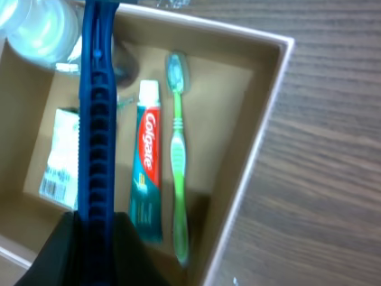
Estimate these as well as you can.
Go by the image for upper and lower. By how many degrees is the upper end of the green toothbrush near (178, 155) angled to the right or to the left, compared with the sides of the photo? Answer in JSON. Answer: {"direction": "left", "degrees": 1}
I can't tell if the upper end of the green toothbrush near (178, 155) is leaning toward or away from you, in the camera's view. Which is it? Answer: toward
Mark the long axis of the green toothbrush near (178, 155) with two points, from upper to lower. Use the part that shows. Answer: (175, 52) and (181, 265)
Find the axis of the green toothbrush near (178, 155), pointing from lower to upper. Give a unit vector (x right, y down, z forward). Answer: [-0.01, -0.99, -0.10]
